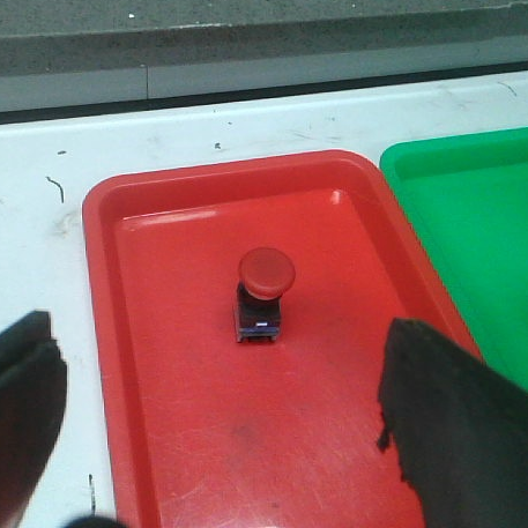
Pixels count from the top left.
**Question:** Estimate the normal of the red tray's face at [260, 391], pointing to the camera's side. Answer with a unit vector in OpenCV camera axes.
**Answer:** x=0.13, y=-0.57, z=-0.81

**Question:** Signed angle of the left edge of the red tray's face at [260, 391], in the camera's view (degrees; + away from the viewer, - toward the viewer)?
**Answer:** -8

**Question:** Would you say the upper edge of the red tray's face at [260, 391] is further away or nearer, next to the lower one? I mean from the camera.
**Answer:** Further away

